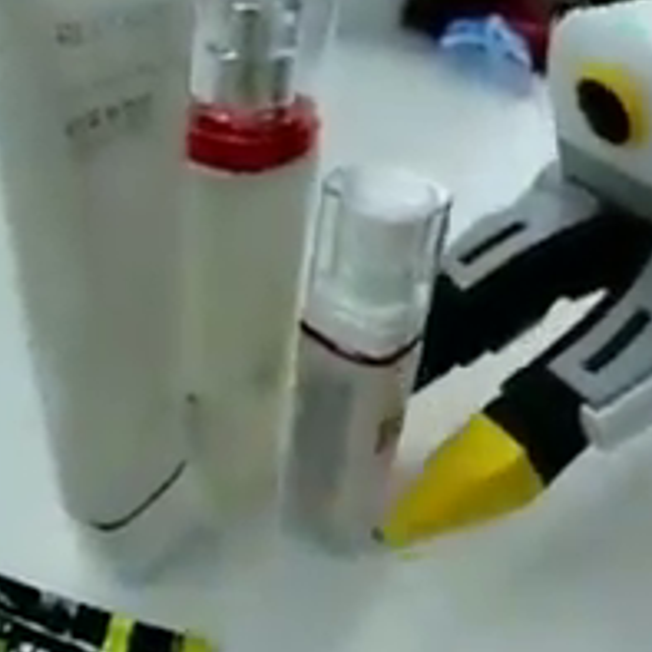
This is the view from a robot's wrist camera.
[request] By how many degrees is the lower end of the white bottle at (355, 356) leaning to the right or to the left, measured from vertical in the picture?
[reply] 11° to the left.
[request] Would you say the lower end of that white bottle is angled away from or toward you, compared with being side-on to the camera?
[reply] Away from me.
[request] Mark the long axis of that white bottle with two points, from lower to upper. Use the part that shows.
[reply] (322, 544) and (392, 168)
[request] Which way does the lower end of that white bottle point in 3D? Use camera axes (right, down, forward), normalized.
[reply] [-0.13, 0.85, 0.51]
